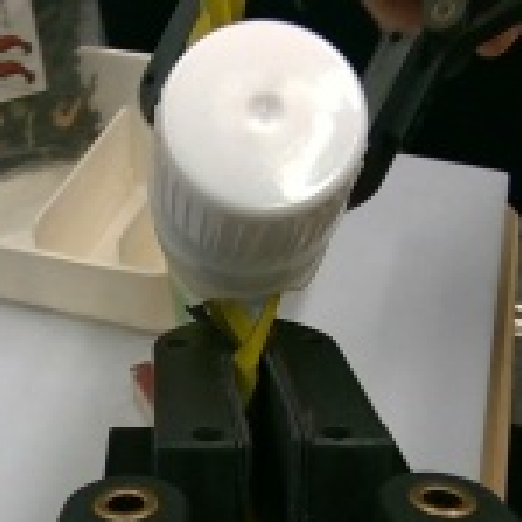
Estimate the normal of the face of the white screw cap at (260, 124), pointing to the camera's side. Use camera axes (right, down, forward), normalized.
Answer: x=0.12, y=-0.33, z=-0.94
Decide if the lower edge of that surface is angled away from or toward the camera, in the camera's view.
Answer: toward
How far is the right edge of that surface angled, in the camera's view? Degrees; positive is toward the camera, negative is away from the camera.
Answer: -7
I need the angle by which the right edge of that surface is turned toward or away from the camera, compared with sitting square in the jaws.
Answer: away by 2 degrees
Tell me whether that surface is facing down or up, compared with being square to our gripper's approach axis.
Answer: up
